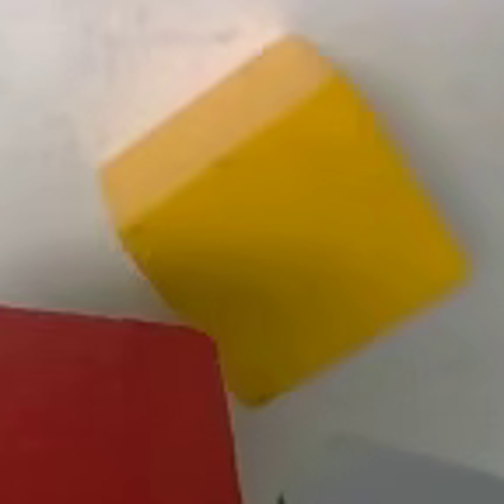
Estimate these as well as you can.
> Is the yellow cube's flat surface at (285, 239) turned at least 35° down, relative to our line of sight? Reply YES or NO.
NO
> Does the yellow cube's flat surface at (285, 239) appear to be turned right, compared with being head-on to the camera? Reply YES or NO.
YES
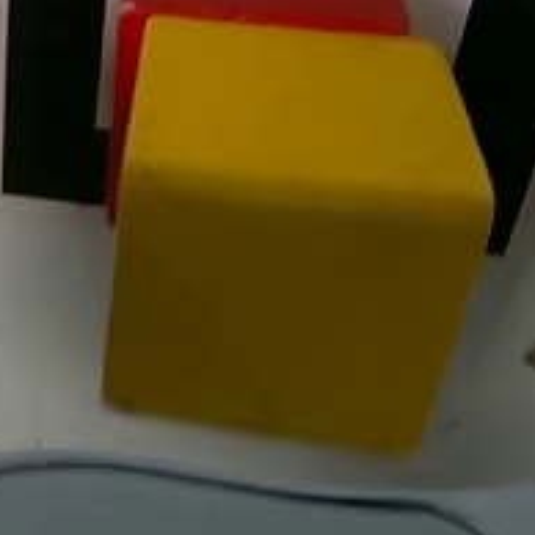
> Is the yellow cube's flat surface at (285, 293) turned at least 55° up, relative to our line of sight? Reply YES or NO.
NO
